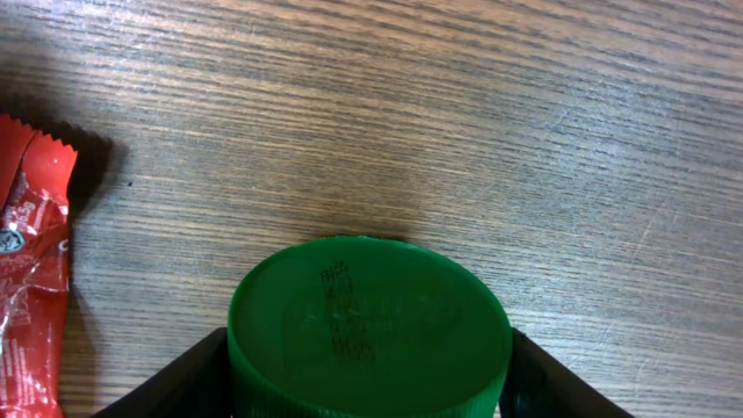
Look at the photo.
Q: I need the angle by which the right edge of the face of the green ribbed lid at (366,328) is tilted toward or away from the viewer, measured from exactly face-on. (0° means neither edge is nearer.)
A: 7° away from the viewer.
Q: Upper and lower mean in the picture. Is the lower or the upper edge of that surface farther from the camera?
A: The upper edge.
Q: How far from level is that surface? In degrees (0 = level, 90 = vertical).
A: 84°.
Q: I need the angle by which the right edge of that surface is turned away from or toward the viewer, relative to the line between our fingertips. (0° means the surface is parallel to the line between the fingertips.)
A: 5° away from the viewer.
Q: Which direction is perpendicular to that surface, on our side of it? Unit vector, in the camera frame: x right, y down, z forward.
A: x=0.09, y=-0.86, z=-0.49
